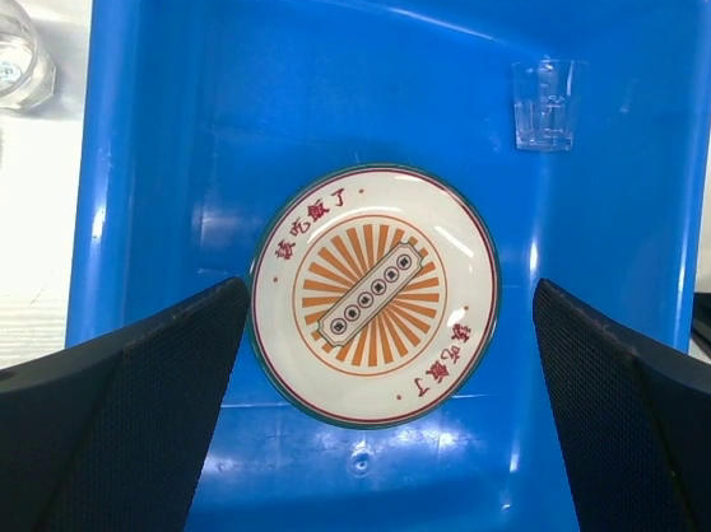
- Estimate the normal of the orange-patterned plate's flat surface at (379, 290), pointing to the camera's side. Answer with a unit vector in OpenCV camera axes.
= (0.27, 0.11, -0.96)
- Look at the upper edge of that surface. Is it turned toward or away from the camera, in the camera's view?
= Toward
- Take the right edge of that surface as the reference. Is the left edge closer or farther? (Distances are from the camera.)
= Closer
